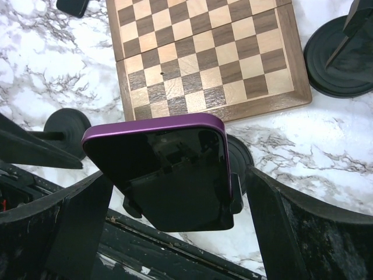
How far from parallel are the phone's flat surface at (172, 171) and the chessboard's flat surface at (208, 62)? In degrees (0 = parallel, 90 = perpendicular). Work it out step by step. Normal (right, down, forward): [0.01, 0.75, -0.67]
Other normal: [-0.30, 0.00, -0.96]
Result: 51°
